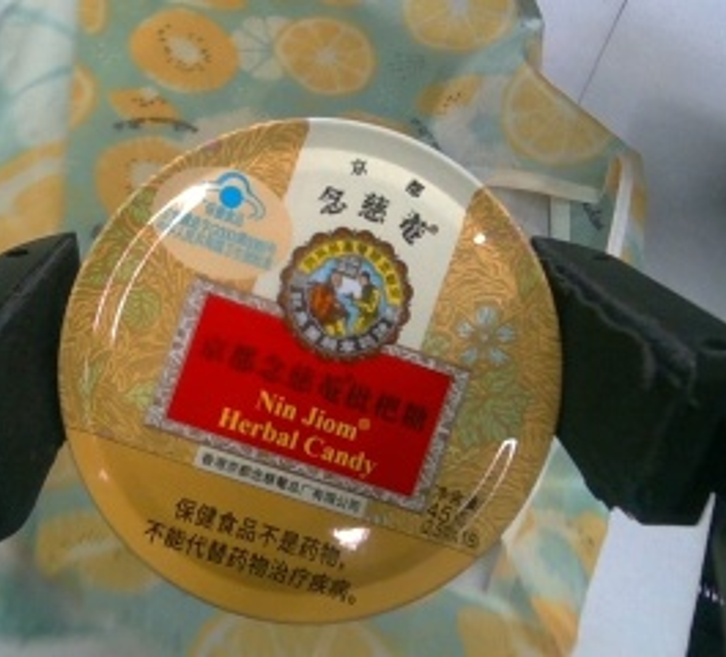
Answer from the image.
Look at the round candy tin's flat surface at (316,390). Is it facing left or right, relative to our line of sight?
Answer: right
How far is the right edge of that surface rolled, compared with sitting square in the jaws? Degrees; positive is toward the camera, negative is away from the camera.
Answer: -3
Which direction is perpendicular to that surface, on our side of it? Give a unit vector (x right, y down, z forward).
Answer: (0.23, 0.00, -0.97)
